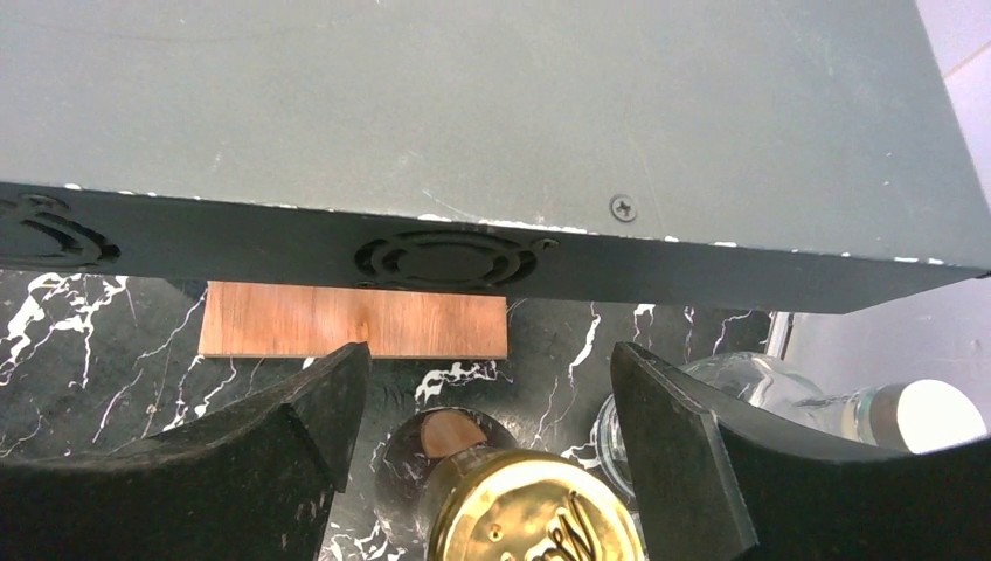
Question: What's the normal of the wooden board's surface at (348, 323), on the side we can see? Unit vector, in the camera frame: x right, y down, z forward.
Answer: [0.15, -0.32, -0.93]

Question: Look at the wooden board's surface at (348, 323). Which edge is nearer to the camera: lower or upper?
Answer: Lower

